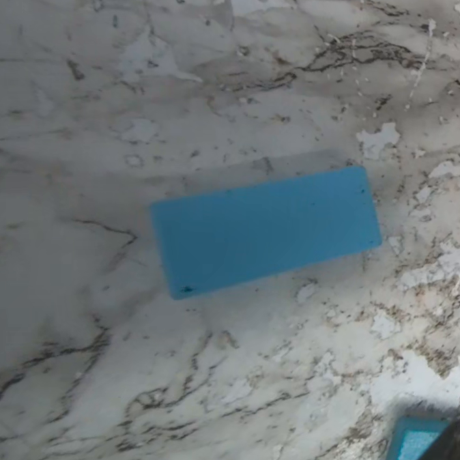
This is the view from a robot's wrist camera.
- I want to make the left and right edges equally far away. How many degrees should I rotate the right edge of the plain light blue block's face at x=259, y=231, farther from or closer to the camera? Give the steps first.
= Normal (right, down, forward): x=-0.11, y=0.01, z=-0.99
Result: Turn it 4° farther from the camera.
